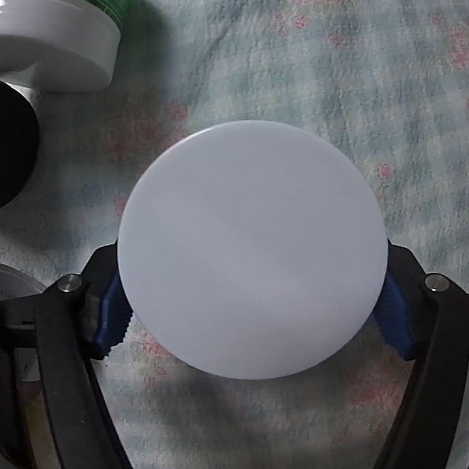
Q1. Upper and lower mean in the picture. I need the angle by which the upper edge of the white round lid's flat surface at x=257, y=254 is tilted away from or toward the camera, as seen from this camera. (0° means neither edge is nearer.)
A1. 8 deg toward the camera

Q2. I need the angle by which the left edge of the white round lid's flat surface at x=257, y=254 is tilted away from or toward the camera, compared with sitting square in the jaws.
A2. 0 deg

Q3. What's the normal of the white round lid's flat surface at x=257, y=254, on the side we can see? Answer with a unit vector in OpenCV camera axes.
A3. (-0.04, 0.08, -1.00)

